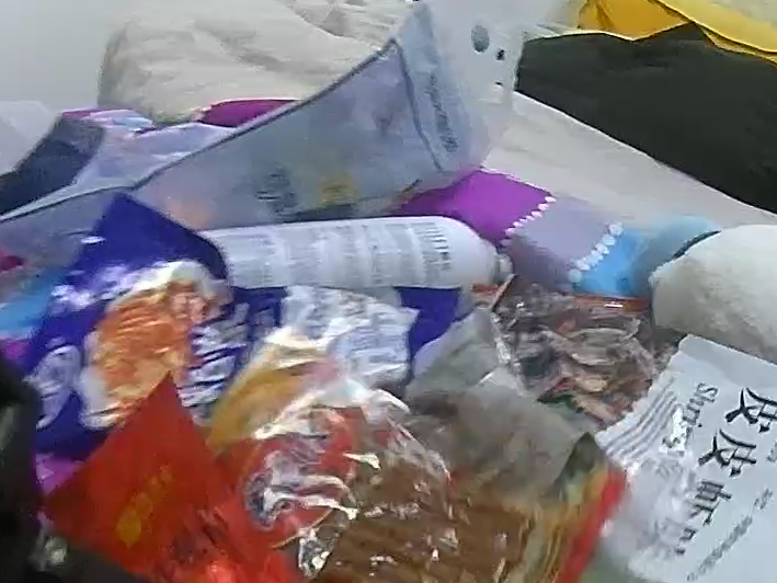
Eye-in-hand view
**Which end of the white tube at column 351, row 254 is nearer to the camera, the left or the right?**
The left end.

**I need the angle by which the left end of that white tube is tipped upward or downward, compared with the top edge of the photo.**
Downward by 1°.

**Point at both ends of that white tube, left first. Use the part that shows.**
column 203, row 259 and column 500, row 256

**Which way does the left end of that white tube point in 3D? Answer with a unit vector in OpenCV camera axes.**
[-0.86, 0.00, -0.52]

